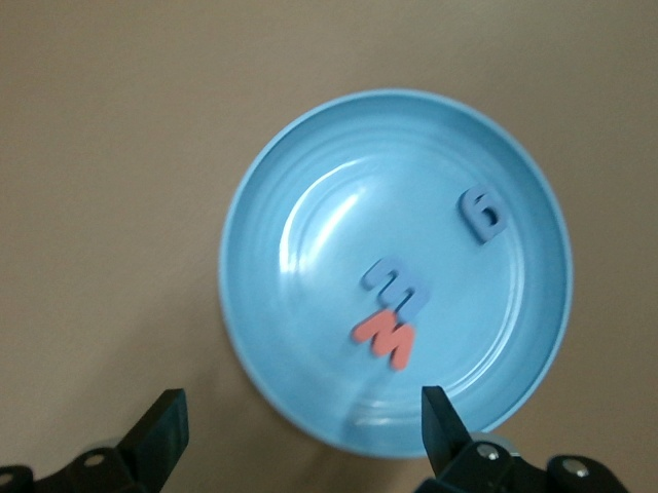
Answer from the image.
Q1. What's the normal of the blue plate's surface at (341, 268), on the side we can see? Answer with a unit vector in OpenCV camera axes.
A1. [0.15, -0.12, -0.98]

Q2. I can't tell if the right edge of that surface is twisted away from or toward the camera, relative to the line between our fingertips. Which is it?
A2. Away.

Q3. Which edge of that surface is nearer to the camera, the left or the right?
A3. Left.

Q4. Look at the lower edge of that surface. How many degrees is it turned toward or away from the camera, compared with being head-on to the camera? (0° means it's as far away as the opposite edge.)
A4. Toward by 4 deg.

